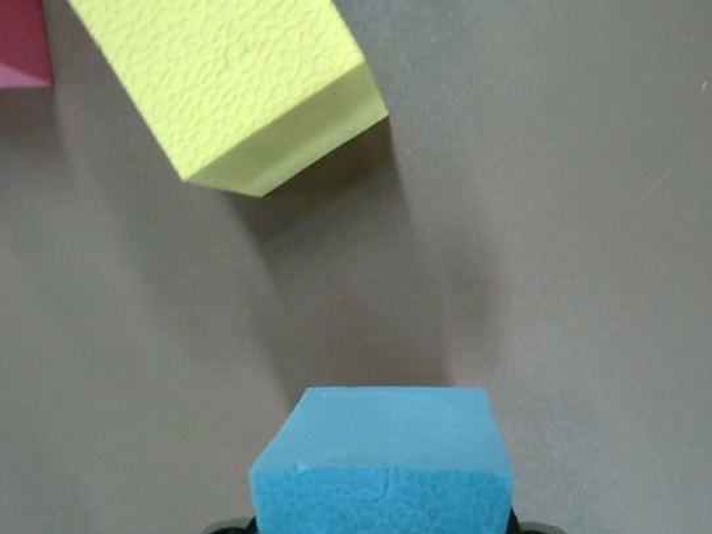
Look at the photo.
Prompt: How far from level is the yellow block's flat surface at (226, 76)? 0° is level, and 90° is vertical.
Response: 1 degree

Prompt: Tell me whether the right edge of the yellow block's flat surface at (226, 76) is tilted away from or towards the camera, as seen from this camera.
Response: towards the camera

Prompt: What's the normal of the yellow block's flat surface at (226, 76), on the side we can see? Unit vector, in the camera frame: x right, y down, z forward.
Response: x=-0.15, y=0.05, z=-0.99

